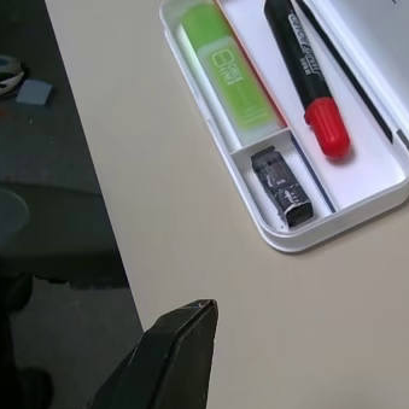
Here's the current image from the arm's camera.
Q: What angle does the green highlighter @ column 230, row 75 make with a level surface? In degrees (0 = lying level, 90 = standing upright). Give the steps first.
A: Ends: lower column 262, row 138; upper column 195, row 5
Axis, upper to lower (right, down, forward): x=0.30, y=0.76, z=-0.57
Up: x=-0.28, y=-0.50, z=-0.82
Result: 0 degrees
